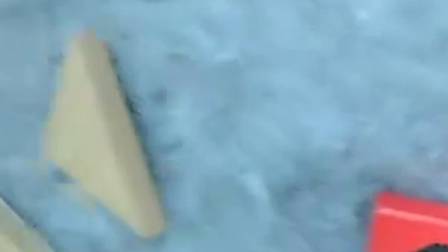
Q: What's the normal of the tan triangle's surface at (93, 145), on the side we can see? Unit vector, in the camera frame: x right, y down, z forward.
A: (-0.59, 0.29, -0.76)
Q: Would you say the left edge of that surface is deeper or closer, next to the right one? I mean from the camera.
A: Deeper
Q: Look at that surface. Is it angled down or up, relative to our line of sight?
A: Down
